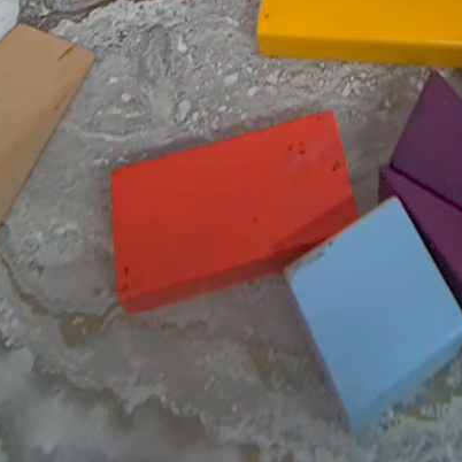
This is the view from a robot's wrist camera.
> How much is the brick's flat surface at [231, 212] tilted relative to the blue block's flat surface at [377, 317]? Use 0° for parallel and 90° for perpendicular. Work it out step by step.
Normal (right, down, forward): (-0.14, -0.24, -0.96)
Other normal: (-0.13, -0.27, -0.95)
Result: 2°
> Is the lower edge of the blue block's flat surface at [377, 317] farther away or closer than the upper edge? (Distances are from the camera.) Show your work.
Normal (right, down, forward): (-0.13, -0.27, -0.95)
Result: closer
